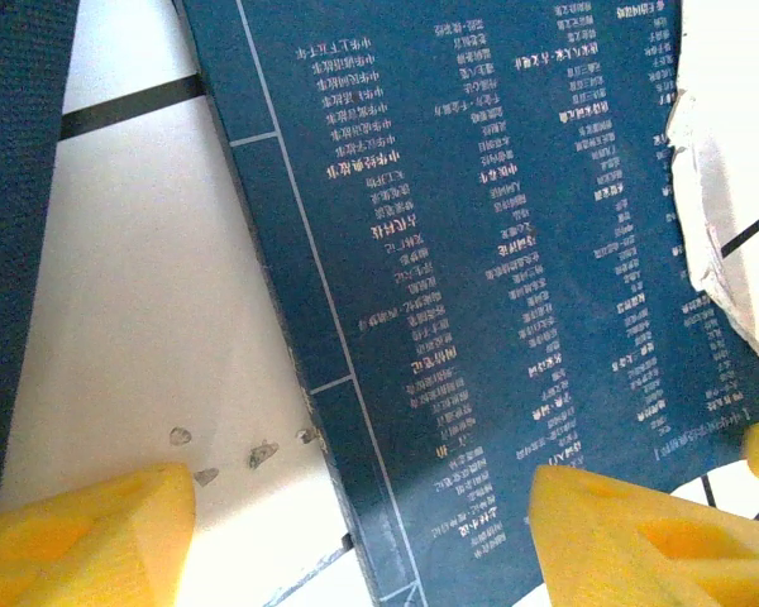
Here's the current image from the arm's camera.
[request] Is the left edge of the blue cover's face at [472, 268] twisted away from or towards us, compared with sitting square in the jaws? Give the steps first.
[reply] Normal (right, down, forward): (0.45, 0.02, -0.89)
Line between the fingertips: (1.00, 0.00, 0.05)
Result: towards
